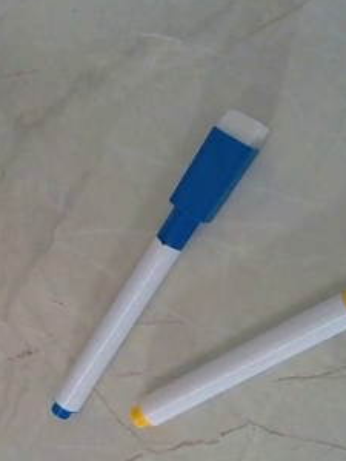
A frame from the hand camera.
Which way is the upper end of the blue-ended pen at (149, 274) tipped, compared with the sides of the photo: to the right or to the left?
Right
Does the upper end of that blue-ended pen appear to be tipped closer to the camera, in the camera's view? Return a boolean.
True
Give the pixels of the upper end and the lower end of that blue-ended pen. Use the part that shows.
(250, 117) and (56, 415)
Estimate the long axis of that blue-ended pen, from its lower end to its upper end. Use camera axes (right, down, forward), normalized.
(0.51, -0.82, -0.25)
